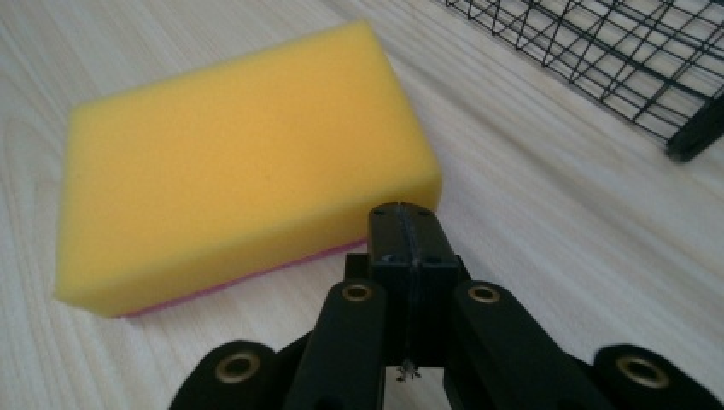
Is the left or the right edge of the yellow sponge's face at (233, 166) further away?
Left.

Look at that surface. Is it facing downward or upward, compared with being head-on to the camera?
Up.

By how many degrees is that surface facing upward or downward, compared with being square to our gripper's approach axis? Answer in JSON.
{"direction": "up", "degrees": 43}

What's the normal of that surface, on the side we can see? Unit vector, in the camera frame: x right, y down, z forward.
[-0.09, -0.42, -0.90]

